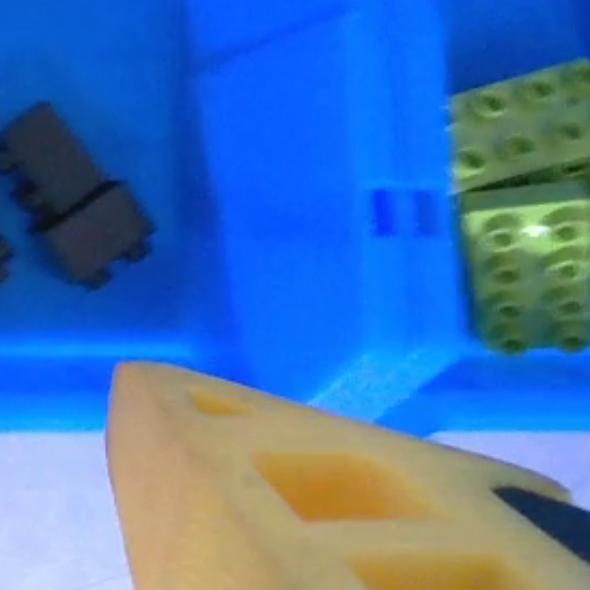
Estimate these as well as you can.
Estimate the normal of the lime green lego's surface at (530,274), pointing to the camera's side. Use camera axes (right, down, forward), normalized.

x=0.19, y=0.48, z=-0.86

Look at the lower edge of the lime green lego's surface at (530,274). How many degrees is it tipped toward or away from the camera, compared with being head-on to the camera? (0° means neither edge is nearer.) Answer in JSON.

{"direction": "away", "degrees": 29}

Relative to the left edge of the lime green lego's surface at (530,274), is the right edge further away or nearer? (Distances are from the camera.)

Further away

